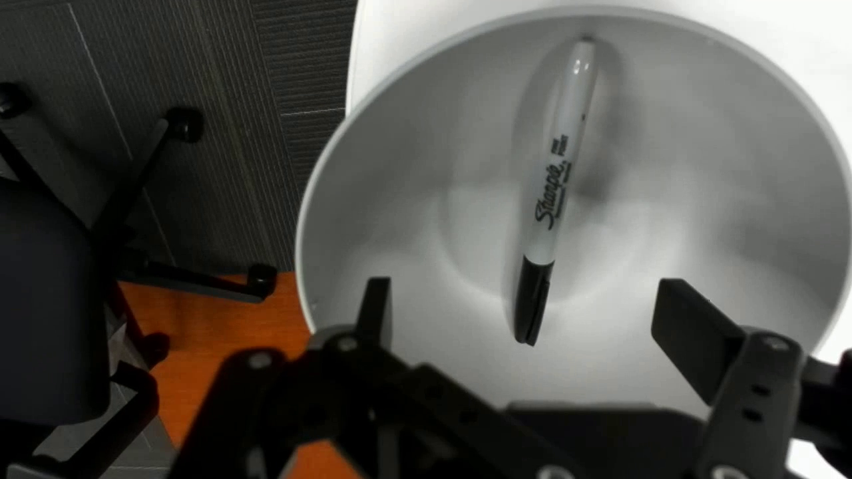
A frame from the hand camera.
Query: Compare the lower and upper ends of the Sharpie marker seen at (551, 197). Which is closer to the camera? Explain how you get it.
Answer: Ends: upper (584, 39); lower (521, 342)
Axis, lower to upper (right, down, forward): [0.03, -0.83, -0.56]
Result: upper
